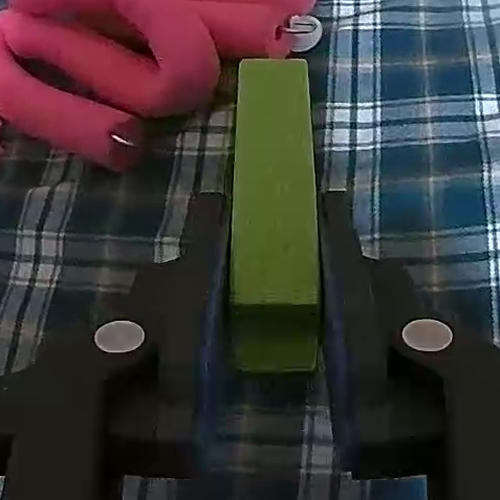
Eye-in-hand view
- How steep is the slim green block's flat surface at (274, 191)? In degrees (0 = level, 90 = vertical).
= 11°
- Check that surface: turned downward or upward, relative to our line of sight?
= upward
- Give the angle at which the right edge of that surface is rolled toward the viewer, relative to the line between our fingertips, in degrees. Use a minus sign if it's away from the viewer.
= 0
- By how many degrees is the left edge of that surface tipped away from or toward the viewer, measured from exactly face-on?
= 0°
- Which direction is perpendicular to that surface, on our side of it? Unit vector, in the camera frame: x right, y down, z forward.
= [-0.03, -0.51, -0.86]
